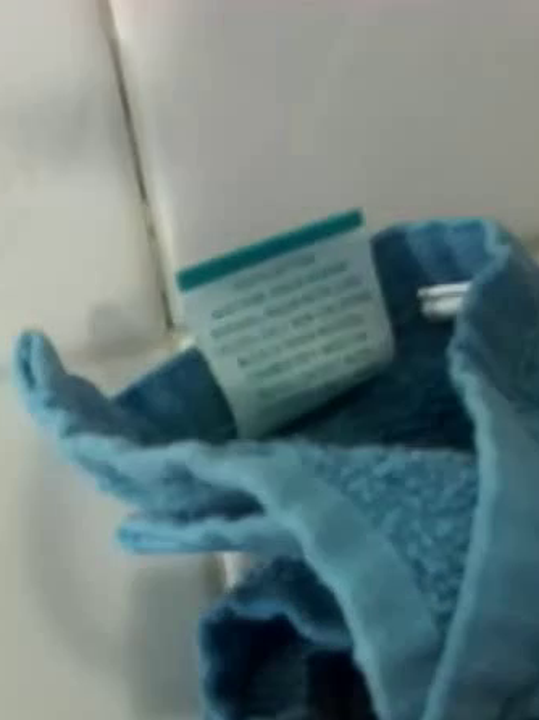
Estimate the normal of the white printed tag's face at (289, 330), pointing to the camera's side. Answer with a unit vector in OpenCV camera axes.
(0.12, -0.03, -0.99)
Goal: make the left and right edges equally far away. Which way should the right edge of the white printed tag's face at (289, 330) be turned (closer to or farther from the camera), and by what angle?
turn it closer to the camera by 8 degrees
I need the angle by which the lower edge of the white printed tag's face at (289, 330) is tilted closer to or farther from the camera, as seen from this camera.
closer by 3 degrees
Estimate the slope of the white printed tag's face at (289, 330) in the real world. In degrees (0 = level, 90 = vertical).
10 degrees
